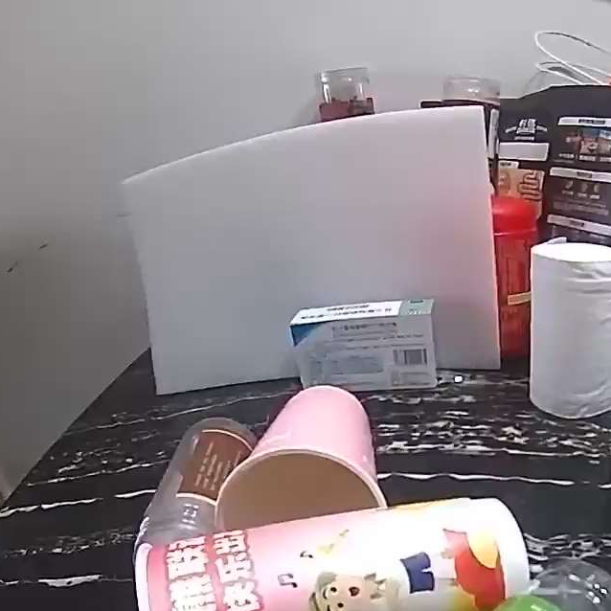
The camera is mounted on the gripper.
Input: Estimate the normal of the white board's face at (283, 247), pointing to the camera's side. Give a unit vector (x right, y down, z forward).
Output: x=-0.35, y=0.18, z=-0.92
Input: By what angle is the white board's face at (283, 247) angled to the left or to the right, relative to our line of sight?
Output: To the left by 23°
